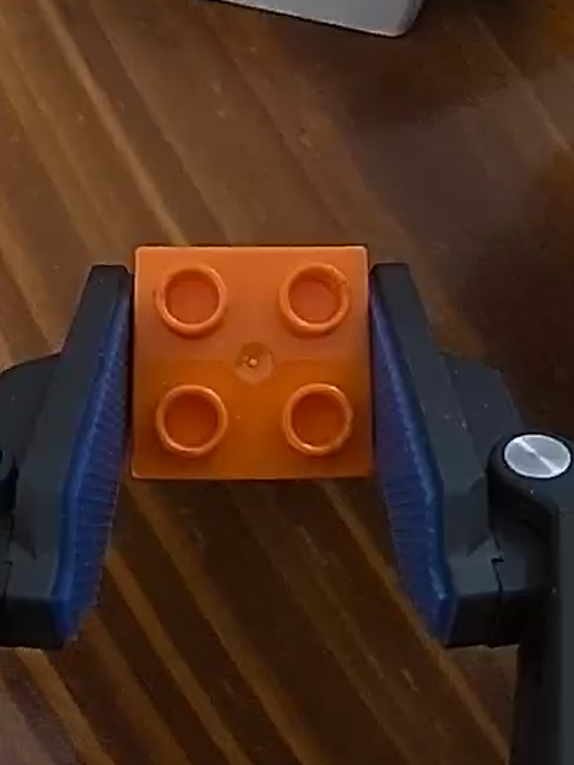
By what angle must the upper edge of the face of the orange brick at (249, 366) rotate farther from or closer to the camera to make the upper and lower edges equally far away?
Turn it closer to the camera by 1°

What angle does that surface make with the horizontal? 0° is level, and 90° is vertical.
8°

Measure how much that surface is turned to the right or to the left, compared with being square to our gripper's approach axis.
To the left by 4°

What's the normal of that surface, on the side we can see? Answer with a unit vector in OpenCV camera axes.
x=0.02, y=0.00, z=-1.00

